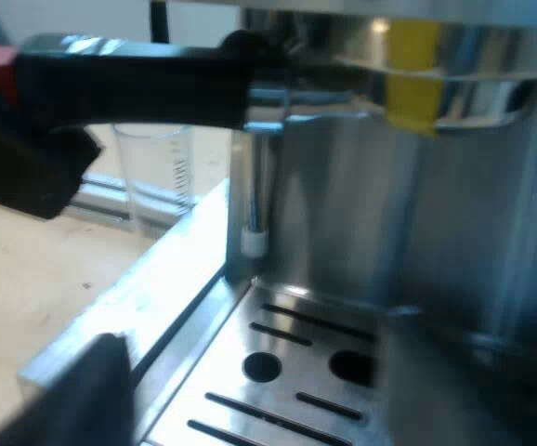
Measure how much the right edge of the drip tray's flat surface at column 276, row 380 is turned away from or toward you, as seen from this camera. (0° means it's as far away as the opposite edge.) away by 1 degree
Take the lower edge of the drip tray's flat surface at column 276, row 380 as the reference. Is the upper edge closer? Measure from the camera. no
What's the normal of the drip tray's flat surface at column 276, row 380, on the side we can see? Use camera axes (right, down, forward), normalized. x=0.01, y=-0.84, z=-0.54
